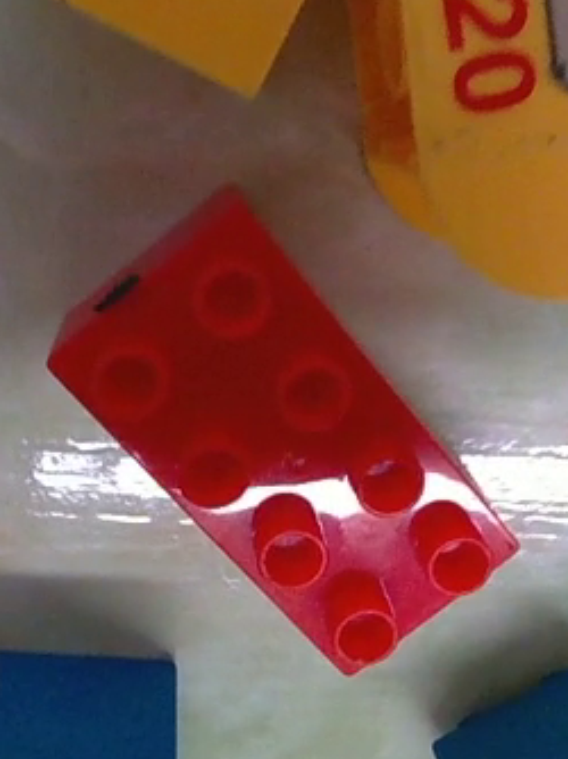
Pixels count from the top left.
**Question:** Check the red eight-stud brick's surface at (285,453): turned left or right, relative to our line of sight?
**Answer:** right

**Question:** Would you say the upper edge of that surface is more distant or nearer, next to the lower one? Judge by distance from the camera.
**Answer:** nearer

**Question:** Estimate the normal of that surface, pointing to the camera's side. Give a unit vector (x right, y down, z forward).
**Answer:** x=0.19, y=0.31, z=-0.93

